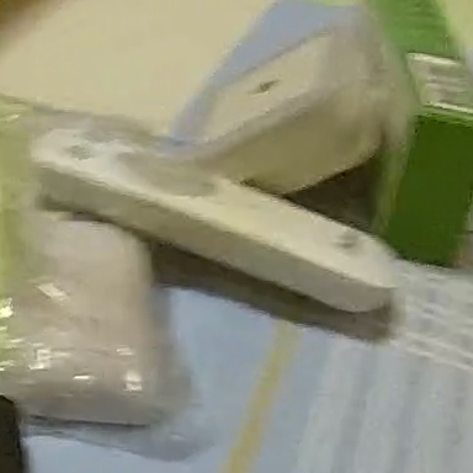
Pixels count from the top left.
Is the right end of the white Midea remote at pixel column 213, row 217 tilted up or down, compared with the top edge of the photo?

down

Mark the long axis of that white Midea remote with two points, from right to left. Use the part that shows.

column 393, row 291 and column 29, row 151

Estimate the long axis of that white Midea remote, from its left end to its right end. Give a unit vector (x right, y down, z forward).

[0.94, 0.35, 0.02]

